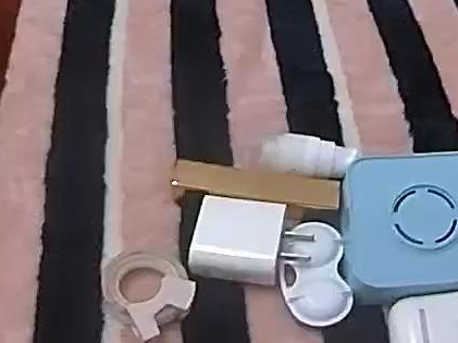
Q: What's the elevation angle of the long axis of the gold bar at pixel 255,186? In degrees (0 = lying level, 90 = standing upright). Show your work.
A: Ends: right 339,196; left 172,172
Axis, left to right (right, down, forward): (0.99, 0.17, -0.01)
Up: (0.07, -0.49, -0.87)
Result: 0 degrees
